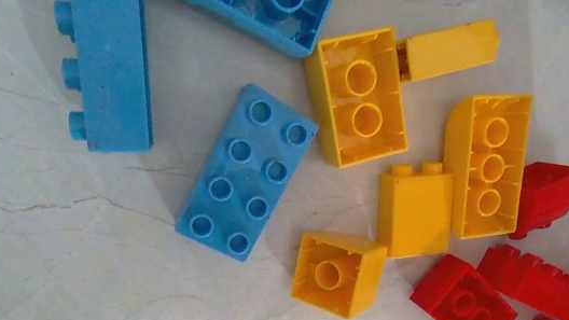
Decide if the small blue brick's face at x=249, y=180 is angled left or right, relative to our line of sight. right
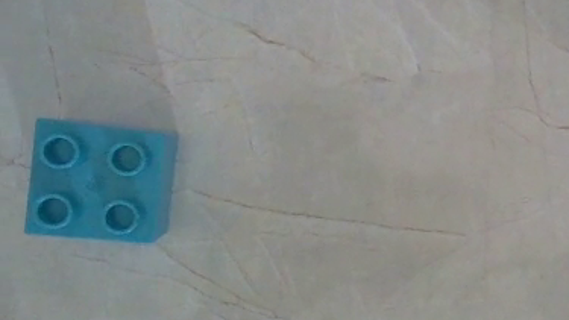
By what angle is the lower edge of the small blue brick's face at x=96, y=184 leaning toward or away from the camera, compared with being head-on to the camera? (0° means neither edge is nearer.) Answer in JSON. {"direction": "away", "degrees": 2}
